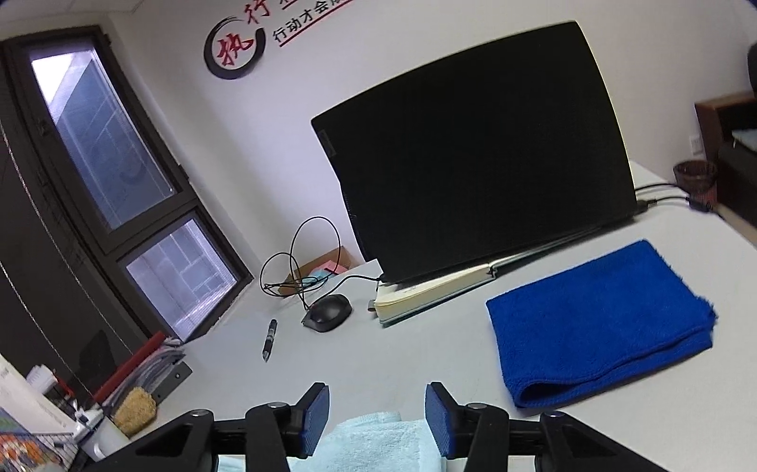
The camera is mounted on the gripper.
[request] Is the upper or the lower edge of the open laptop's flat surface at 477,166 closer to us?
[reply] the upper edge
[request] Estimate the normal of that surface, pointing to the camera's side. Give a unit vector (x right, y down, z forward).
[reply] (-0.23, 0.35, -0.91)
